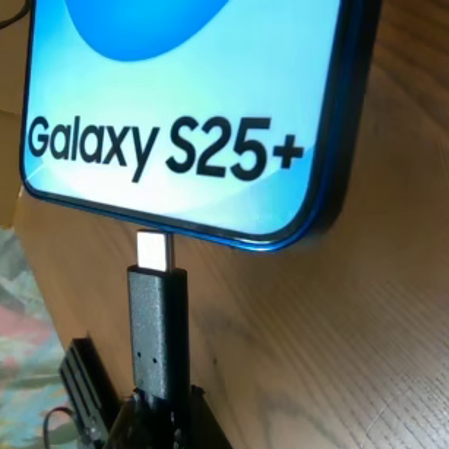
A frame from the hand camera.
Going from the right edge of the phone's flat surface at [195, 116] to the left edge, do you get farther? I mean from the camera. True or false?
True.

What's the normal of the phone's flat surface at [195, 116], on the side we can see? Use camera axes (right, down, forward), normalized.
[-0.54, -0.02, -0.84]

